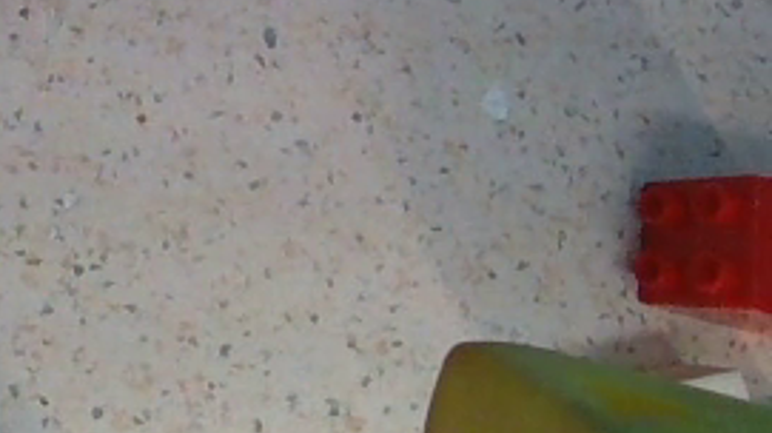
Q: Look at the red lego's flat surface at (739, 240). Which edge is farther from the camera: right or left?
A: the left edge
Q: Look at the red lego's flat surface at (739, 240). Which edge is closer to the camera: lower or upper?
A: the lower edge
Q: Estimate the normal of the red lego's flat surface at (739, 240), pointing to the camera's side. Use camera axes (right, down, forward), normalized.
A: (-0.76, -0.18, -0.62)
